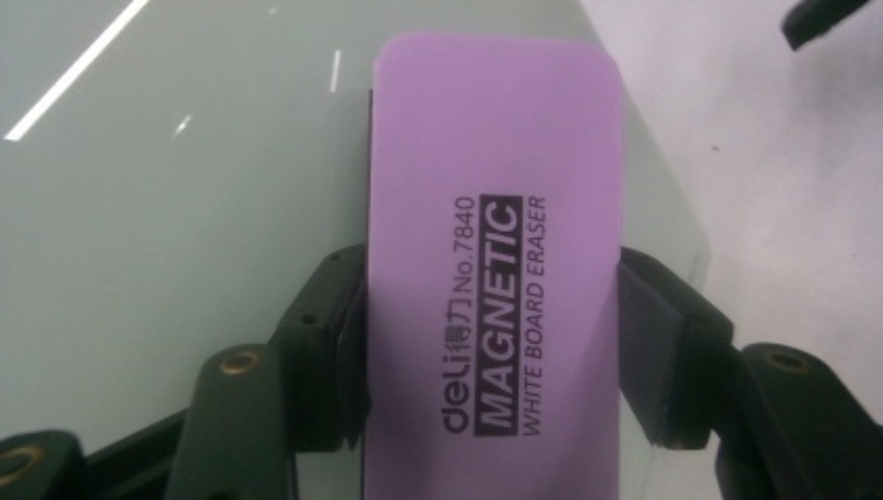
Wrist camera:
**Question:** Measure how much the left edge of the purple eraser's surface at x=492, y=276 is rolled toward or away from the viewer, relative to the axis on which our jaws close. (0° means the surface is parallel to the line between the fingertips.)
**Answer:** toward by 4°

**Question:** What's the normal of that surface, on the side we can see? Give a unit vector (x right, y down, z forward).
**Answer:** [0.07, -0.05, -1.00]

